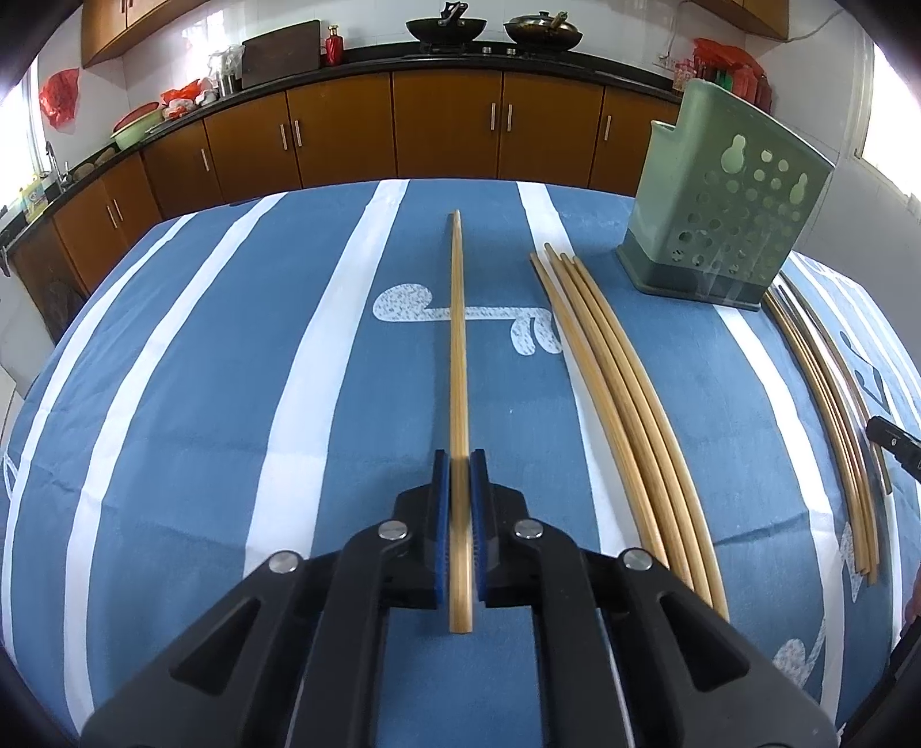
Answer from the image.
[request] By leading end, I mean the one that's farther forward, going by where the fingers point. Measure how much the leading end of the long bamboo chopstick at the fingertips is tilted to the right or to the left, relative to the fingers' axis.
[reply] Left by 1 degree.
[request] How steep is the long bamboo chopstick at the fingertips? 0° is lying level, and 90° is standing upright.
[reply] 1 degree.
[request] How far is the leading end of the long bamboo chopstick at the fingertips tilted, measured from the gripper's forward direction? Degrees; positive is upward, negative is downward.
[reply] 36
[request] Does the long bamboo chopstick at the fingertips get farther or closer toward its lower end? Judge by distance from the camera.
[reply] Closer.
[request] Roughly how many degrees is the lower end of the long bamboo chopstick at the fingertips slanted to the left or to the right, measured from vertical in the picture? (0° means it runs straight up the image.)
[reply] Right by 1 degree.
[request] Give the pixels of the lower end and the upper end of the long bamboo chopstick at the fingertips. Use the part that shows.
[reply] (462, 633) and (456, 210)
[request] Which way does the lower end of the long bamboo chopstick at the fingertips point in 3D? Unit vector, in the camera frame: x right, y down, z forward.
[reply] x=0.01, y=0.77, z=-0.63
